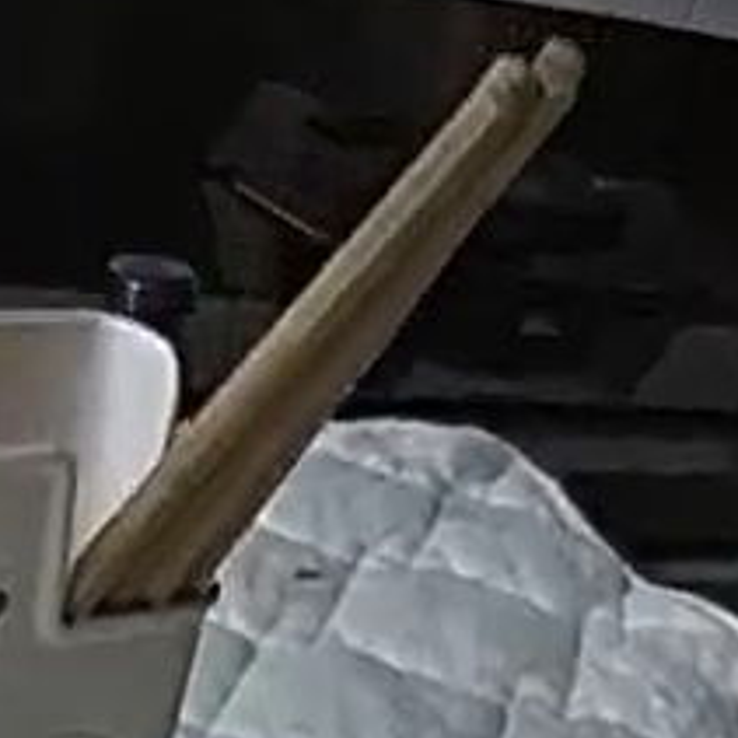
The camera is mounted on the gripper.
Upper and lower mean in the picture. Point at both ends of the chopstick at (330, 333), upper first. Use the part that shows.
(566, 39) and (92, 627)
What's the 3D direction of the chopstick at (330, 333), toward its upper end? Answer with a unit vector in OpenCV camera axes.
x=0.57, y=-0.68, z=-0.46
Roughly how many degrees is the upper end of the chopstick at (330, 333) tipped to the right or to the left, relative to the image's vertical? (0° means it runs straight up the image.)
39° to the right.
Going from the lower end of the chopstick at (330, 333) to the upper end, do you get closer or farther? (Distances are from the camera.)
Closer.
